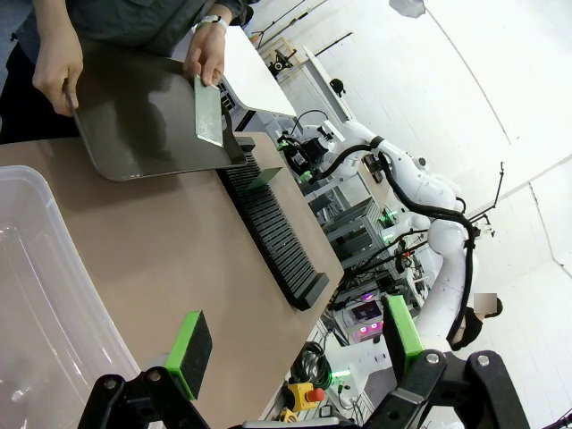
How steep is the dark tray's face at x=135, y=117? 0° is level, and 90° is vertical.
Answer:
0°.
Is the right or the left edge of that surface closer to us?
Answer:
The left edge.
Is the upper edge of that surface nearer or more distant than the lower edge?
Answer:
More distant.
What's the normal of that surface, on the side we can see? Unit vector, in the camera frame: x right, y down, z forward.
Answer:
[0.80, -0.43, -0.42]
